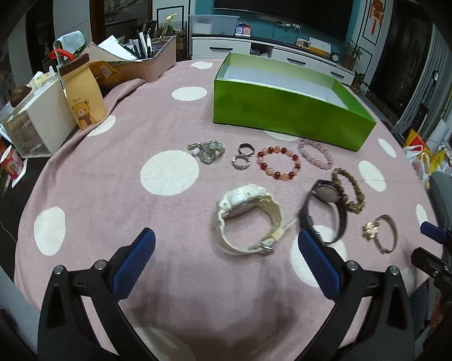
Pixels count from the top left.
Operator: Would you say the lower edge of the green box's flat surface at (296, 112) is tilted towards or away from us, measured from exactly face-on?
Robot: Away.
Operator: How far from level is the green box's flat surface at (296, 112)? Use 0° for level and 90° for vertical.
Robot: 89 degrees.
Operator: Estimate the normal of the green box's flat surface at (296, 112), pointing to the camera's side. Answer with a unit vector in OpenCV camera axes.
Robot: (-0.11, 0.81, -0.58)
